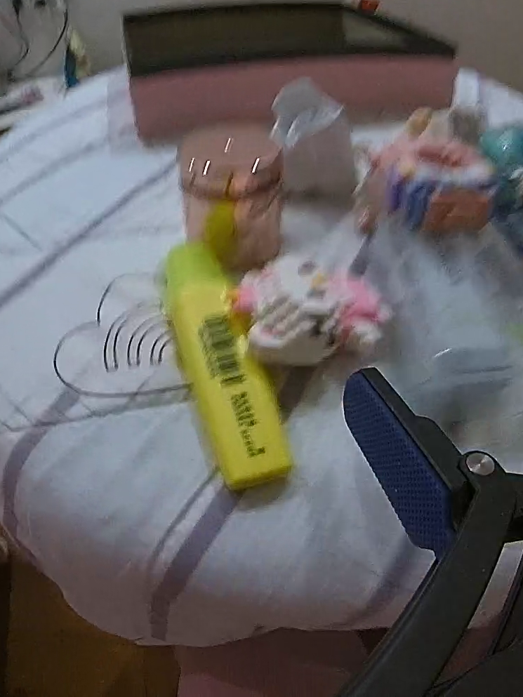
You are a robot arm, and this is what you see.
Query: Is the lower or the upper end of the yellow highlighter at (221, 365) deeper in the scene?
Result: Upper.
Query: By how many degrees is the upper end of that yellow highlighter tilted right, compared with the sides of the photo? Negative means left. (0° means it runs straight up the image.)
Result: -21
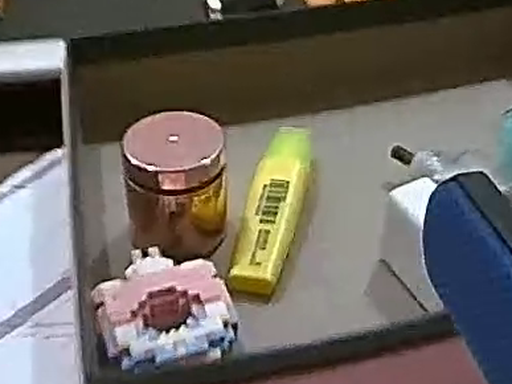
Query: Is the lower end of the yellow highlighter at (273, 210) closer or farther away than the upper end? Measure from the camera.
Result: Closer.
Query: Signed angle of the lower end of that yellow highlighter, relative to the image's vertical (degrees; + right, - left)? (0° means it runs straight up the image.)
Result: -15
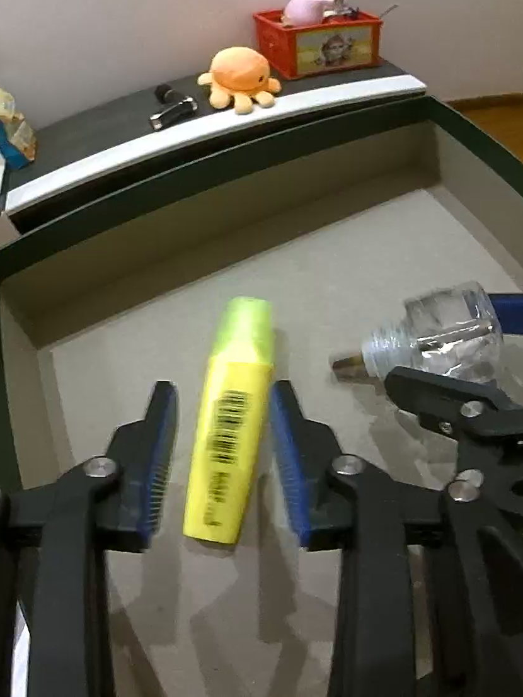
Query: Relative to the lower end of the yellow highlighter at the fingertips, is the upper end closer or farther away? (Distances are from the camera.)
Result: Farther away.
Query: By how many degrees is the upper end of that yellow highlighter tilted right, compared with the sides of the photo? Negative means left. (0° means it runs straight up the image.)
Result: 10
